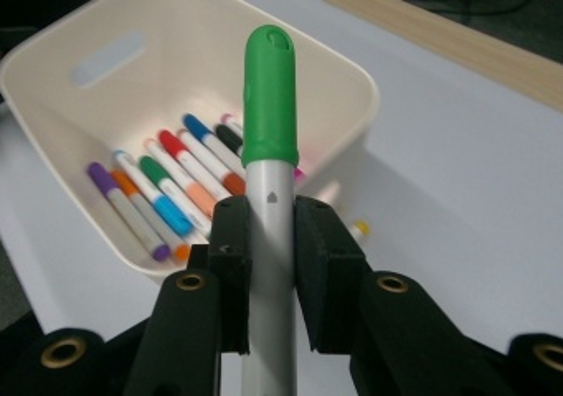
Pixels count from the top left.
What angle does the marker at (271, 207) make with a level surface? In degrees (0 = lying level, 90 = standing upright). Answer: 15 deg.
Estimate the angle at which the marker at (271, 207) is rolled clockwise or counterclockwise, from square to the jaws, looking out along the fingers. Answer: Clockwise by 1 deg.
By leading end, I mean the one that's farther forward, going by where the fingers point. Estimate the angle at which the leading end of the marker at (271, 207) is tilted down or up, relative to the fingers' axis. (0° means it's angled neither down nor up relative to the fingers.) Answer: Up by 58 deg.
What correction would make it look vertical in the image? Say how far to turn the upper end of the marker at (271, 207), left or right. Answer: 0 deg.
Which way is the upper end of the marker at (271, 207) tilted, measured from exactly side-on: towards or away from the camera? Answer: Away.
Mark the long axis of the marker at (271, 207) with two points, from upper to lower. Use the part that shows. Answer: (270, 25) and (272, 395)
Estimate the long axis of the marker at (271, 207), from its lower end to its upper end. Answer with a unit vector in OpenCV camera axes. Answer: x=-0.01, y=-0.97, z=0.24
